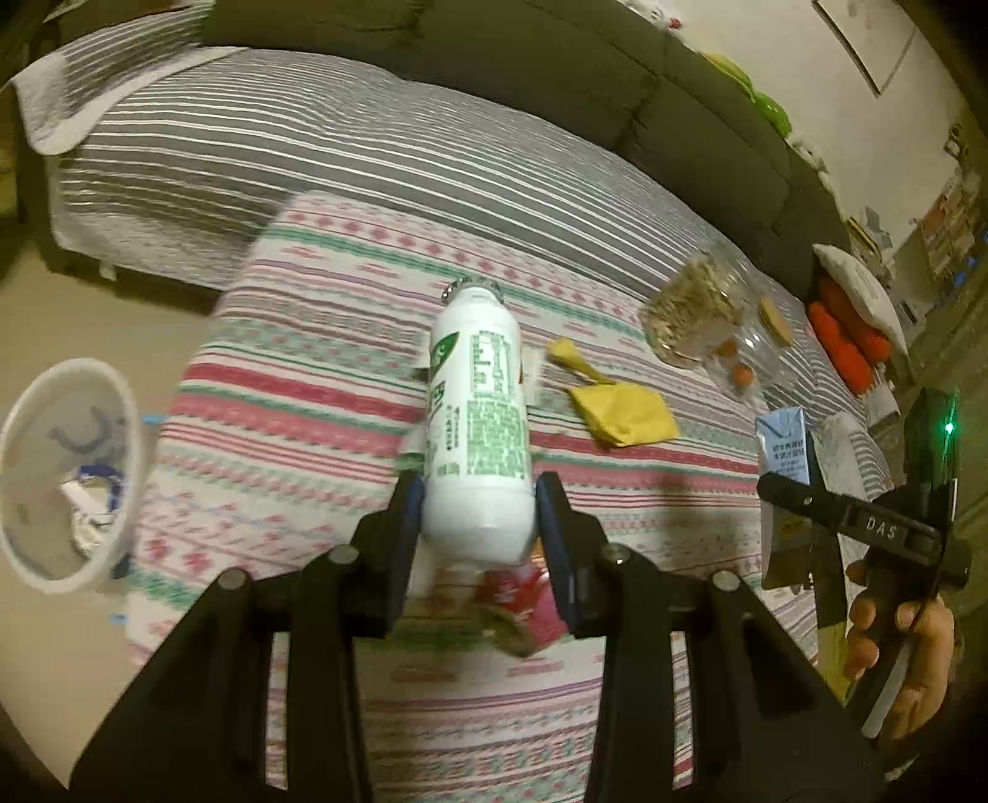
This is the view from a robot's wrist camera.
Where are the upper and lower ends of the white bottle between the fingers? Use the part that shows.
474,279 and 477,566
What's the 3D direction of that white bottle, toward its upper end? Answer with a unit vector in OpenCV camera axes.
(-0.03, -0.87, 0.49)
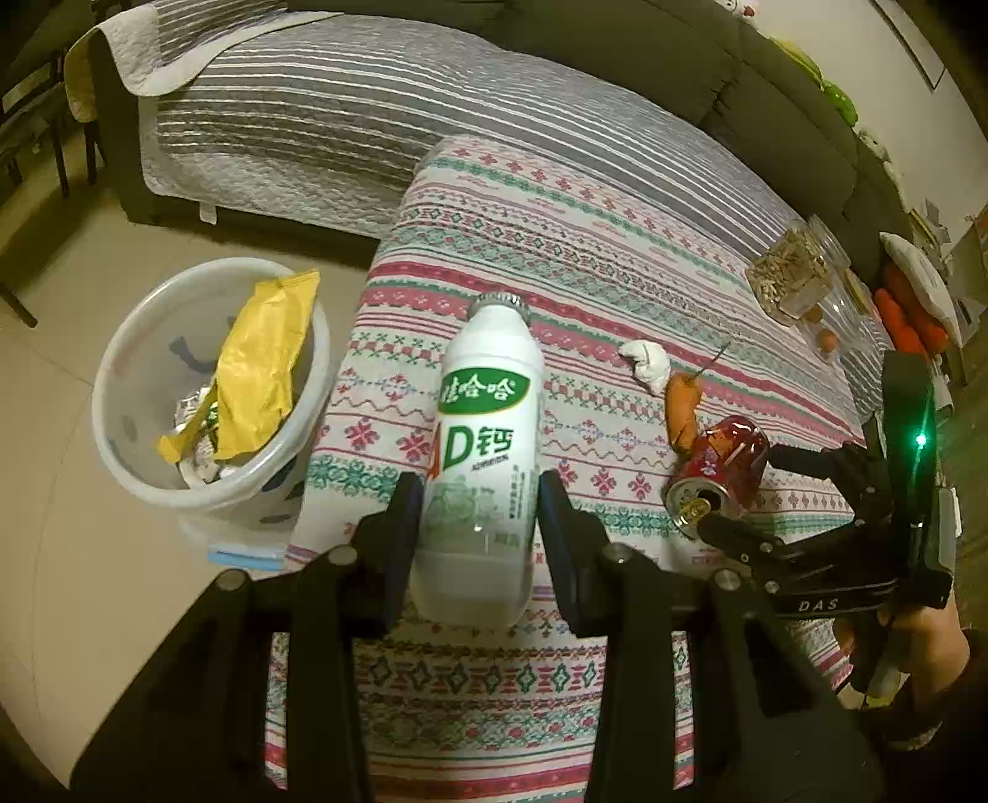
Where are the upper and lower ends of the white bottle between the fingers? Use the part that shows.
500,291 and 469,626
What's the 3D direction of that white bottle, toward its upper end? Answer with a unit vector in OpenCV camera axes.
(0.08, -0.92, 0.38)
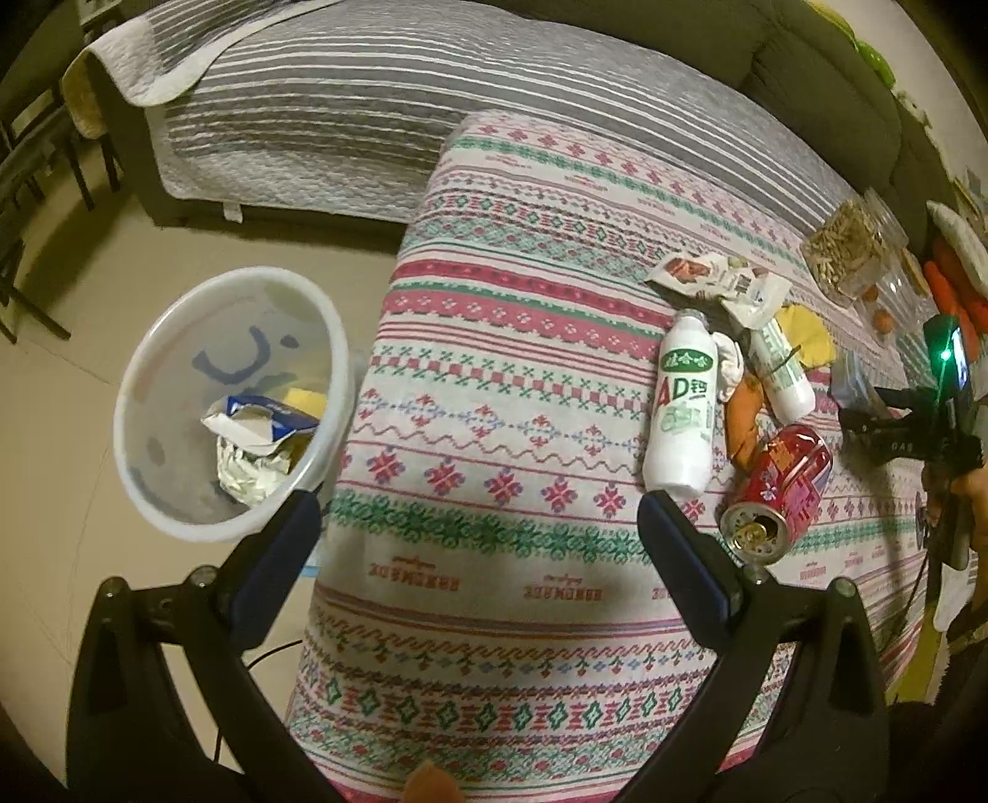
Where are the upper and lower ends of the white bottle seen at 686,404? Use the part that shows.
691,309 and 673,498
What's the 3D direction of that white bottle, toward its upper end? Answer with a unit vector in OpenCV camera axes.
(0.33, -0.85, 0.41)
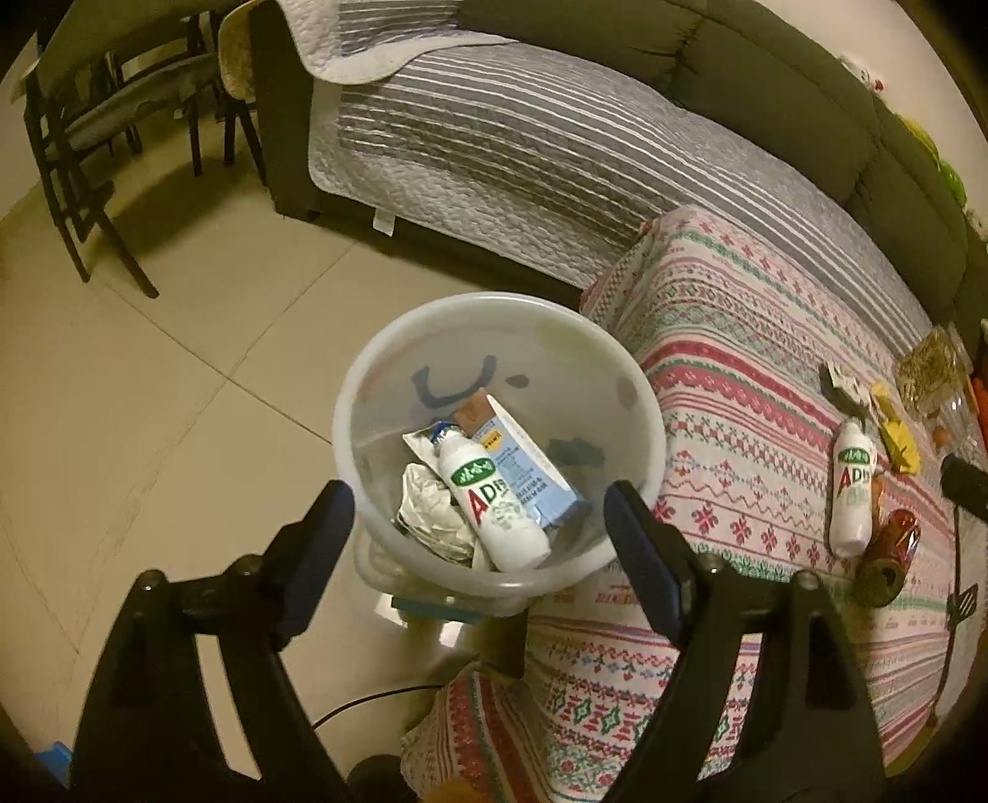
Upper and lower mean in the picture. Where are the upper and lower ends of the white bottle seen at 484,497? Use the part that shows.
437,424 and 532,569
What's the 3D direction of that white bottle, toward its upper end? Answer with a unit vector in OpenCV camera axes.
(-0.51, -0.63, 0.58)
